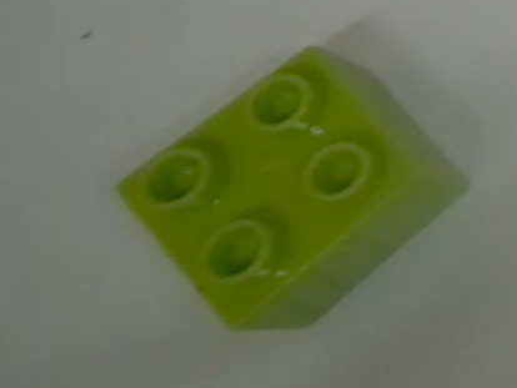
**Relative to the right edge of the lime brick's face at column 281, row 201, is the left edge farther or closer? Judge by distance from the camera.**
farther

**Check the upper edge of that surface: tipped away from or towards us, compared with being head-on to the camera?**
away

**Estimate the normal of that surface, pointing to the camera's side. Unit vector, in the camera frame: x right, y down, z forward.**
[-0.51, -0.17, -0.84]

